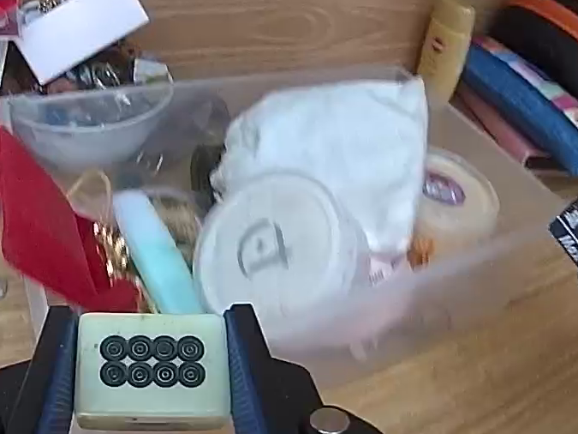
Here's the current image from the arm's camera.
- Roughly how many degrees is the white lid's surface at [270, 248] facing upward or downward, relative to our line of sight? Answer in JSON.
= {"direction": "up", "degrees": 21}
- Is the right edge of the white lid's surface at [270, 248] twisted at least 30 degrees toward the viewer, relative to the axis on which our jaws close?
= Yep.
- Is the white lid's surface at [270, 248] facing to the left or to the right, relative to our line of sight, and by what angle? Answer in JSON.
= {"direction": "left", "degrees": 28}
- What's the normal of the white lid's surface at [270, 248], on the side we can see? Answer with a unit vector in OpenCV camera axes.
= (-0.42, -0.36, -0.83)
